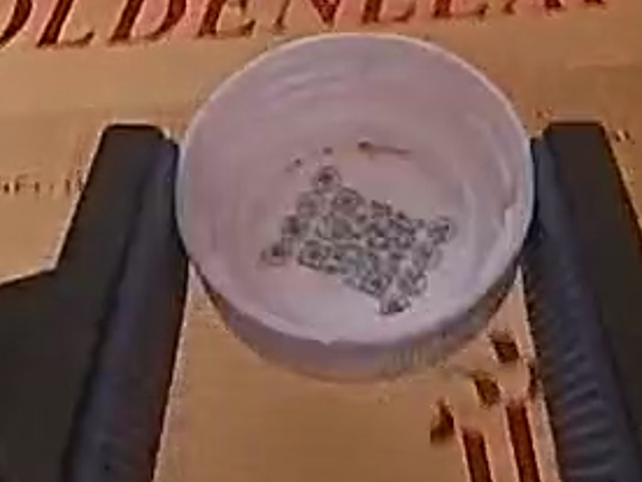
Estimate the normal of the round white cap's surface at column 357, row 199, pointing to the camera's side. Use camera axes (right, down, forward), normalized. [0.04, -0.16, -0.99]
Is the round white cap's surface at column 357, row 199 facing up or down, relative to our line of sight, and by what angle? 11° up.
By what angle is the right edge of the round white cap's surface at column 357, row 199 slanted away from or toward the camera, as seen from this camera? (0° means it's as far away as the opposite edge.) 4° away from the camera.
